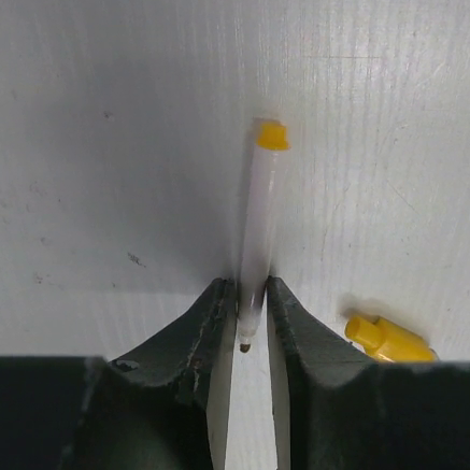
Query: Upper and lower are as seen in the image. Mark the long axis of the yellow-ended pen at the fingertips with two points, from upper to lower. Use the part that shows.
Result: (271, 120) and (245, 352)
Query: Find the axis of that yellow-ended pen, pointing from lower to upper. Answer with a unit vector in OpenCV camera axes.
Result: [0.07, -0.88, -0.47]
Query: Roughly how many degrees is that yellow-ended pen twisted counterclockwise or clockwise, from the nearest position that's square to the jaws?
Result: Clockwise by 6 deg.
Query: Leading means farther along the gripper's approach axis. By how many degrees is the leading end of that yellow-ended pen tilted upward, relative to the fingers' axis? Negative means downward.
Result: 68
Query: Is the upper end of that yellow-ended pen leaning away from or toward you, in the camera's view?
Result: Toward me.
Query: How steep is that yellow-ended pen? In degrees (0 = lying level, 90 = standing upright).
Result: 2 deg.
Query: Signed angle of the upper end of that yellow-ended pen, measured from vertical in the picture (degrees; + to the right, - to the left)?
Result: 6
